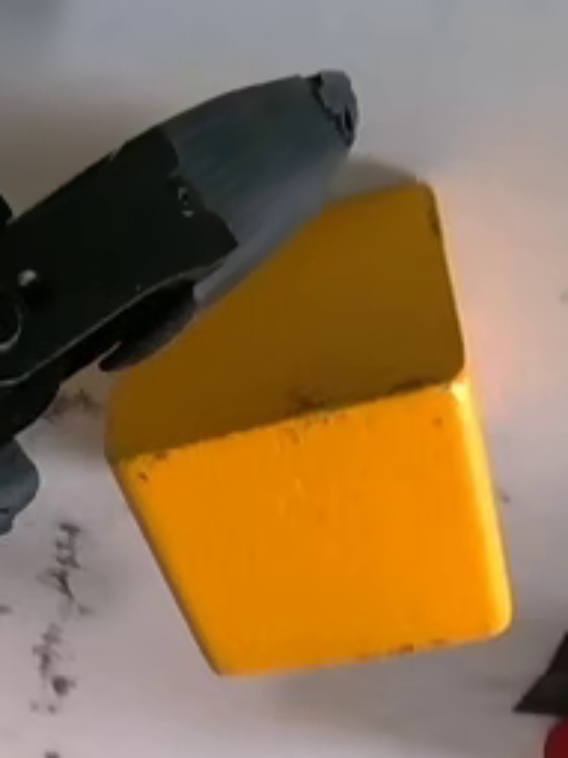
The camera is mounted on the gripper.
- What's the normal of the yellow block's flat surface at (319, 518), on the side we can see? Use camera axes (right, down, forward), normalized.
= [0.00, 0.57, -0.82]
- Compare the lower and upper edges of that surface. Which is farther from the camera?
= lower
